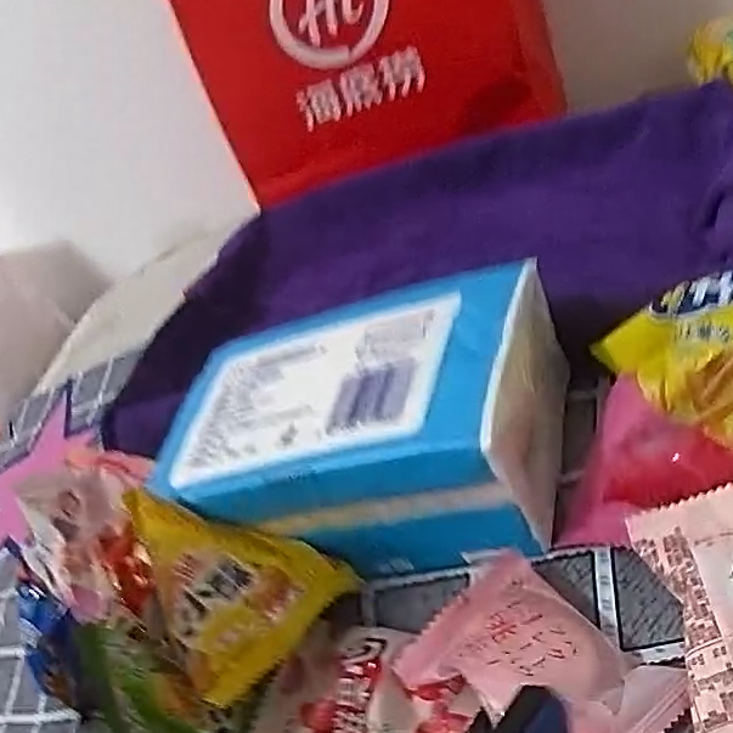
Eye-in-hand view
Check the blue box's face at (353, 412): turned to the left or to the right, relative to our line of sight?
To the left.
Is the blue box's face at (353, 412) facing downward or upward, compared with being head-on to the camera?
Upward.
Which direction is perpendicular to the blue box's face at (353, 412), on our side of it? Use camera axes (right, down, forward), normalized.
(-0.47, -0.70, -0.54)
